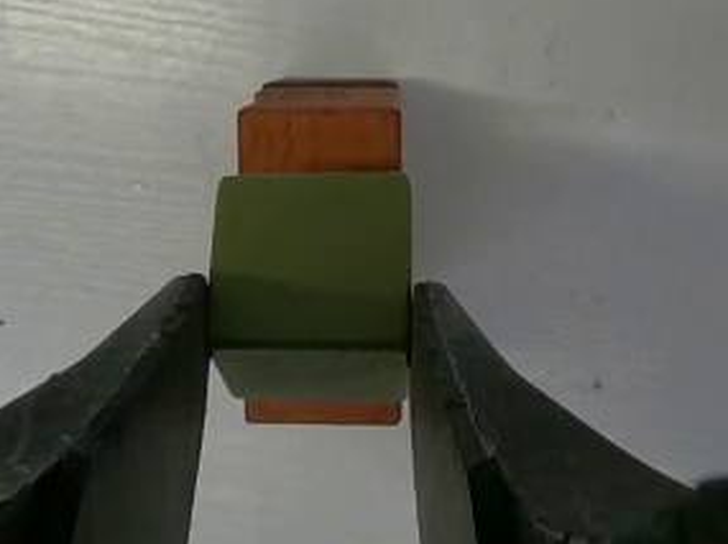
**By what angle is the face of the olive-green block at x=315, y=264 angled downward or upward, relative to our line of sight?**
19 degrees up

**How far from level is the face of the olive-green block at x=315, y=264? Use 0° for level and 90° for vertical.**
32 degrees

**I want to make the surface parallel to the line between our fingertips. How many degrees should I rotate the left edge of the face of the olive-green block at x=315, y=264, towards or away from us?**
turn it 2 degrees away from us

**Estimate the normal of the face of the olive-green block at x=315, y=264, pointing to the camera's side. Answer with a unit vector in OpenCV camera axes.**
x=0.04, y=-0.32, z=-0.95

